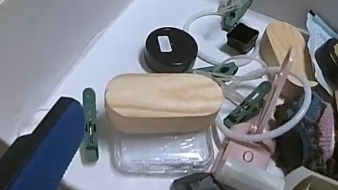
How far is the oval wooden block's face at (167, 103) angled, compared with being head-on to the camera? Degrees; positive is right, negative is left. 9
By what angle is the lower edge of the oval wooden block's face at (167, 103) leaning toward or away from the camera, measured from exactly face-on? toward by 31°
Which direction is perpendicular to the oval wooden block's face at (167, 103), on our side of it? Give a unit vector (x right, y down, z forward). (0.15, -0.53, -0.84)
